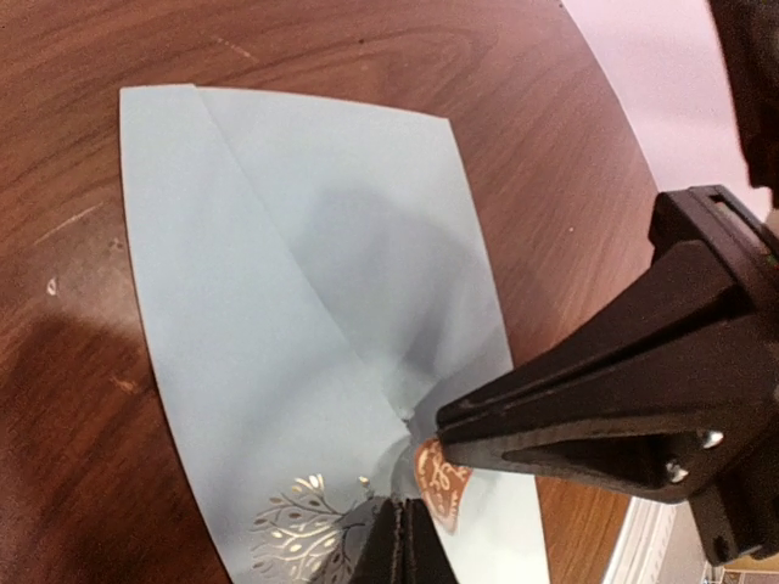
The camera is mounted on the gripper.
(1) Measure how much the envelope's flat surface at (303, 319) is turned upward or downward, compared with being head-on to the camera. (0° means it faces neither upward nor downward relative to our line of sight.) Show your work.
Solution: Normal (right, down, forward): (0.62, -0.18, -0.77)
Result: 8 degrees up
